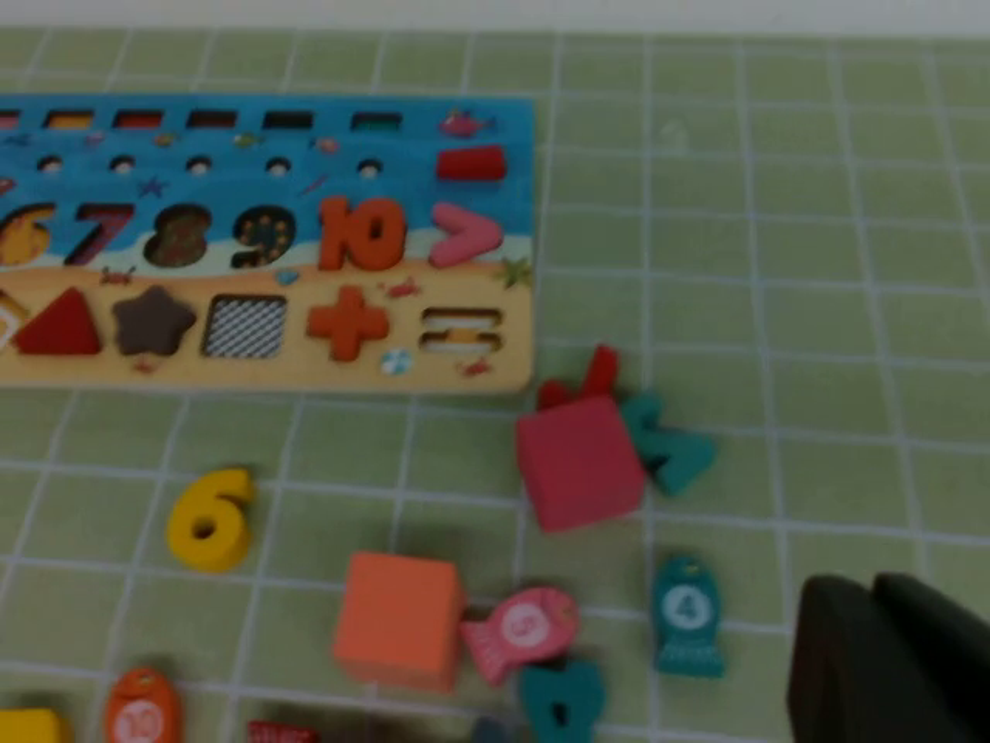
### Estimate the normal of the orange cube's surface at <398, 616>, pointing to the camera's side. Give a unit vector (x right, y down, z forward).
[-0.03, -0.55, -0.83]

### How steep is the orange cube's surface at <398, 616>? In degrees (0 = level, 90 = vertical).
1°

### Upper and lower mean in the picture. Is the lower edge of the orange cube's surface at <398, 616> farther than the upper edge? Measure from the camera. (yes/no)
No

